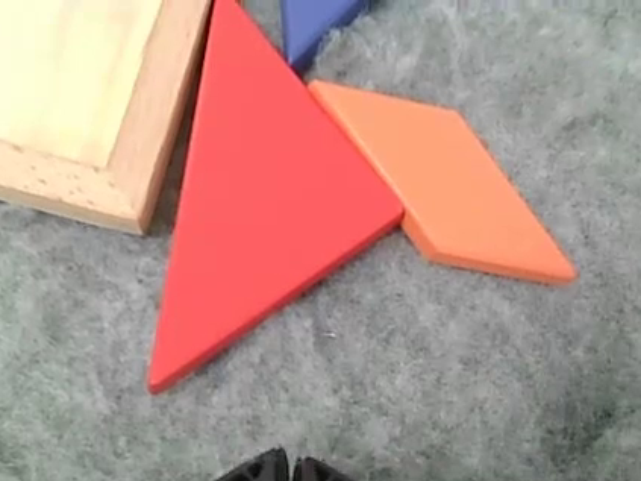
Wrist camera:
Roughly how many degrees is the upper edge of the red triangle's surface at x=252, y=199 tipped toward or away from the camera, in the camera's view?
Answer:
24° away from the camera
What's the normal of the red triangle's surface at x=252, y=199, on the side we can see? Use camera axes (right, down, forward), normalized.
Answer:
(0.17, -0.36, -0.92)
